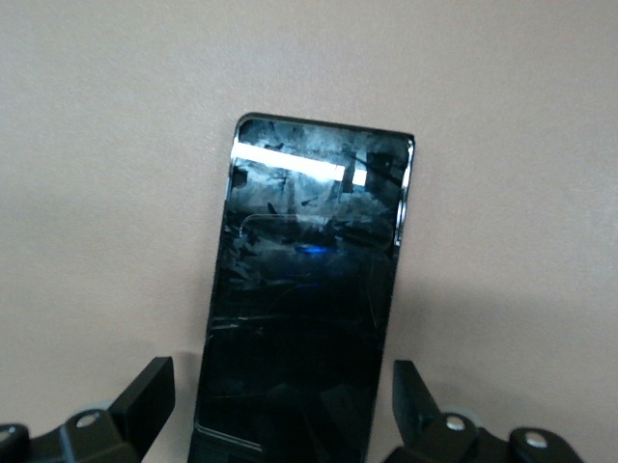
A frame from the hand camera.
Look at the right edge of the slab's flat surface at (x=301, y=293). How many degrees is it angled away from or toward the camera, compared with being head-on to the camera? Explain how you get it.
Normal (right, down, forward): x=-0.05, y=0.00, z=-1.00
Result: Toward by 4°

